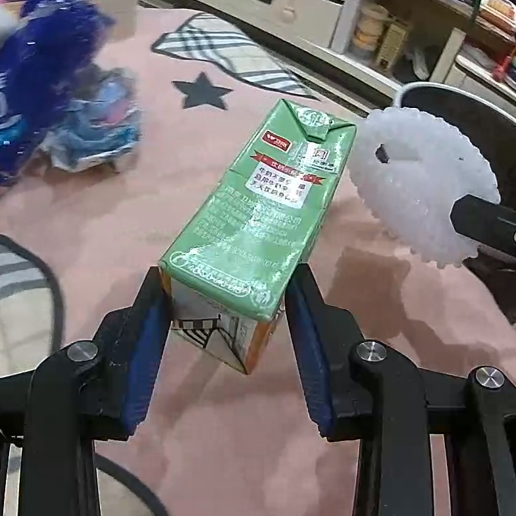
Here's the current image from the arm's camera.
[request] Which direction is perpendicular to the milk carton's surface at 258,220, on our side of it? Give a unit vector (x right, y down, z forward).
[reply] (0.14, -0.51, -0.85)
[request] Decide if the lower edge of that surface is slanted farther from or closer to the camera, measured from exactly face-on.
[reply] closer
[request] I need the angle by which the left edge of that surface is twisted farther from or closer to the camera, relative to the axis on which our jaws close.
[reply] closer by 4°
